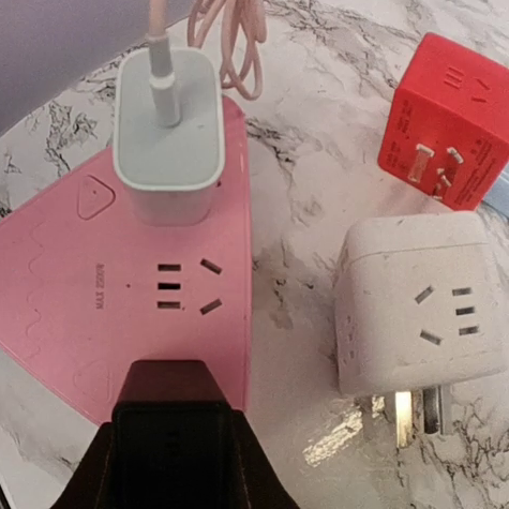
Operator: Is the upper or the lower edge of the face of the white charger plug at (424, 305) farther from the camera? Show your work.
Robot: Normal (right, down, forward): [-0.07, -0.40, -0.91]
Result: the upper edge
